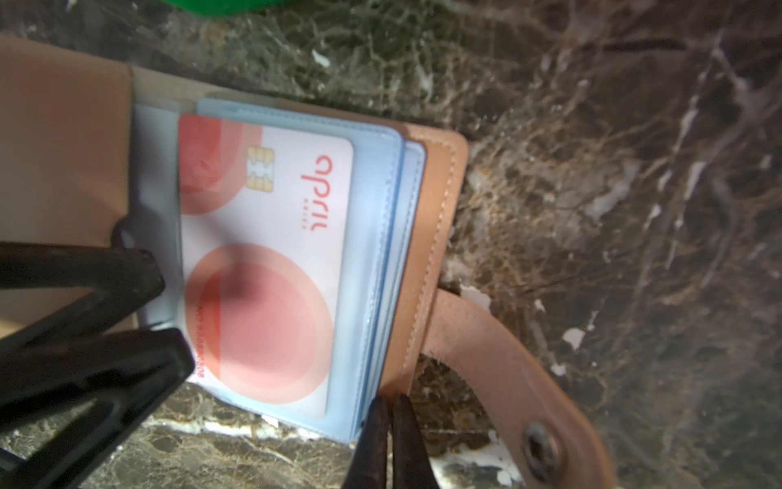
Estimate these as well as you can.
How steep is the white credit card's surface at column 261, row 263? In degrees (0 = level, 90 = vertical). 1 deg
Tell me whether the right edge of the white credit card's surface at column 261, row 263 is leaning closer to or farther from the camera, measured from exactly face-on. closer
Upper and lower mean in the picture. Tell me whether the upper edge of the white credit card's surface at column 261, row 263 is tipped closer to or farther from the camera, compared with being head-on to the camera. closer
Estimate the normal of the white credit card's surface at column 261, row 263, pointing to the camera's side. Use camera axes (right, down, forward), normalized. (-0.17, 0.20, -0.96)
